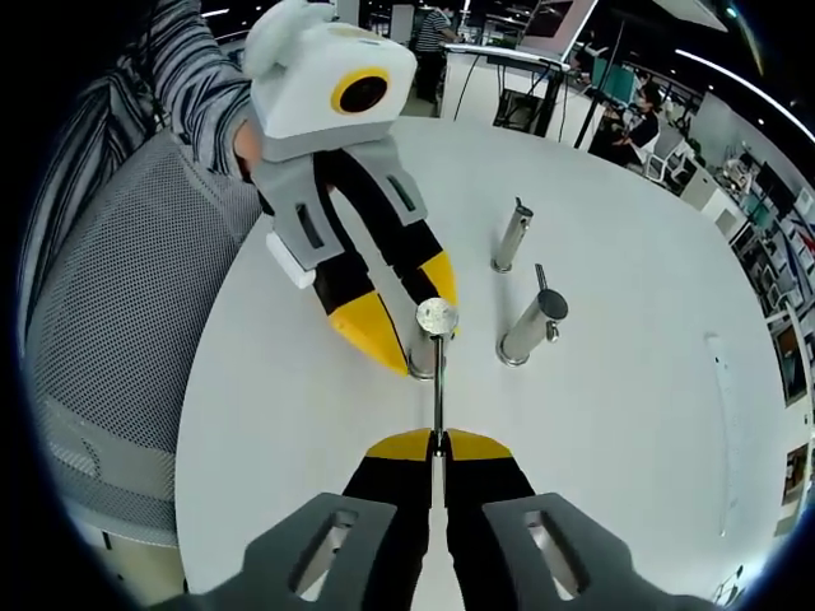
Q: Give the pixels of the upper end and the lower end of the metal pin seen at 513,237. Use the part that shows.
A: 528,202 and 497,271
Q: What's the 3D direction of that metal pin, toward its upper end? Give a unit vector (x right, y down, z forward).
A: [0.02, -0.52, -0.85]
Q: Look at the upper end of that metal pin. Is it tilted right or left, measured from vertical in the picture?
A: Right
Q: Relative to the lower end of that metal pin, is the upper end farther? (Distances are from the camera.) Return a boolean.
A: False
